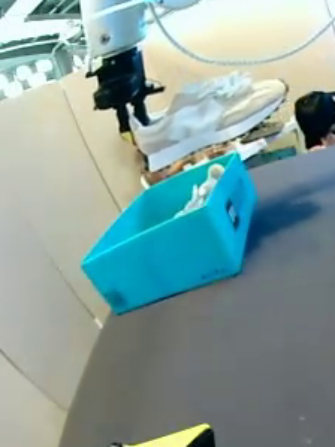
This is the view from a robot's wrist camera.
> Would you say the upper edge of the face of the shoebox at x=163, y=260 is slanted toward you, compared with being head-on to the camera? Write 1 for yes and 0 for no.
1
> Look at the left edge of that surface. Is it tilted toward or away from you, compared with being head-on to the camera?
away
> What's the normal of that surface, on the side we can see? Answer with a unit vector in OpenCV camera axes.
(-0.28, 0.47, -0.84)
